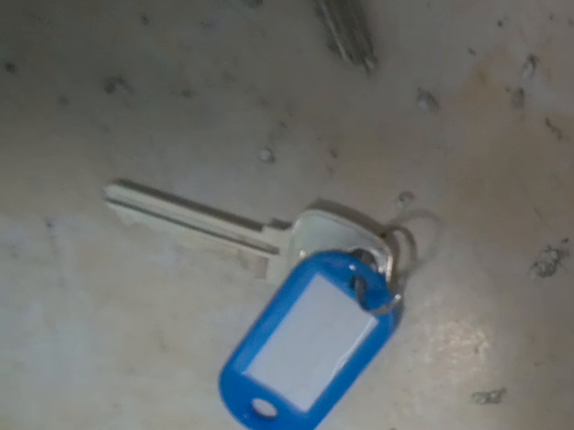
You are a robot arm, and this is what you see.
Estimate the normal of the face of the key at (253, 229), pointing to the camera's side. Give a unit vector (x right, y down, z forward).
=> [-0.50, 0.16, -0.85]
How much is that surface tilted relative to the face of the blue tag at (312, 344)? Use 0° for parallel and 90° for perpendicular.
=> 1 degree
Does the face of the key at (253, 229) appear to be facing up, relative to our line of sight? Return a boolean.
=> False
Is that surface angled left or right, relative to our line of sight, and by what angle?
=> Left by 33 degrees
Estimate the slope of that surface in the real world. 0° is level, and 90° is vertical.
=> 0 degrees
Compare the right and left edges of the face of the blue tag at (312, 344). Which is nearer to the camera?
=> Right
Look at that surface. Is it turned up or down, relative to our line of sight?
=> Down
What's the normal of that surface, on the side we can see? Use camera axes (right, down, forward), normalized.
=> [-0.48, 0.15, -0.86]
